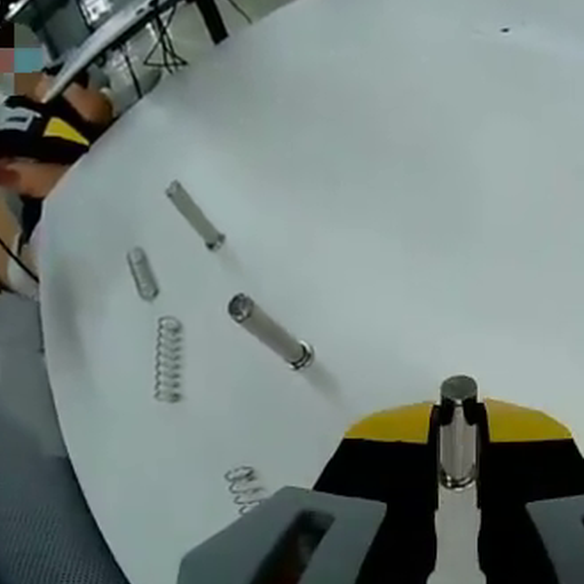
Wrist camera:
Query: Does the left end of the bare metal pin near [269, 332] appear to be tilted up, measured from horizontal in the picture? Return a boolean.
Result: true
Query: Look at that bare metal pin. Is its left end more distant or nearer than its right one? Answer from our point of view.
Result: nearer
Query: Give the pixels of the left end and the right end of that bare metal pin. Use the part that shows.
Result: [231, 299] and [310, 364]
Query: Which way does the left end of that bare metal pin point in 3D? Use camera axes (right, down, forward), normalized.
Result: x=-0.44, y=-0.48, z=-0.76
